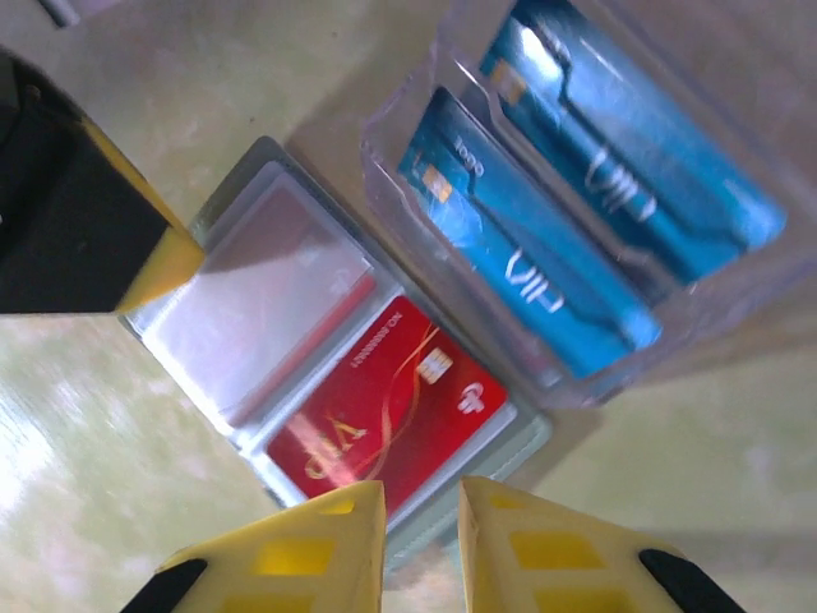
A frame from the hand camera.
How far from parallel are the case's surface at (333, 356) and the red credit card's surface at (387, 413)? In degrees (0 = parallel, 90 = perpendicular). 1 deg
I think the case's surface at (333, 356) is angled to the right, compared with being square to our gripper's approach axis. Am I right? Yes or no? no
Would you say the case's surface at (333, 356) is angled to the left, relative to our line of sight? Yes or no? yes
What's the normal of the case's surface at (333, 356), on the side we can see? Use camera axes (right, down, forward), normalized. (-0.25, 0.03, -0.97)
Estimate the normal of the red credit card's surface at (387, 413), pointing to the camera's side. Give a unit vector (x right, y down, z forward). (-0.27, 0.02, -0.96)
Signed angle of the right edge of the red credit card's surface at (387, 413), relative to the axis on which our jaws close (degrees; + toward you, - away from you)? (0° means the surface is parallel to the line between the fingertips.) 14
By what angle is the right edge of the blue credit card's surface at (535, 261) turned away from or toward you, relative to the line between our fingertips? 42 deg toward
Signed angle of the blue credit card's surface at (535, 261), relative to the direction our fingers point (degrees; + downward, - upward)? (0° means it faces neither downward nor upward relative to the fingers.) 10
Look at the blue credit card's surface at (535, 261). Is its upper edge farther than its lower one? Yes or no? no
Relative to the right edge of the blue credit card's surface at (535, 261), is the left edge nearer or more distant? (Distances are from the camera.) more distant
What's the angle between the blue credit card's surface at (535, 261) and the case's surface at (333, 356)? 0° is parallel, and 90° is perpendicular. 41 deg
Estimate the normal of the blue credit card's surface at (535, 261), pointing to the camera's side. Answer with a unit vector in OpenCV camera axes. (-0.68, 0.44, -0.59)
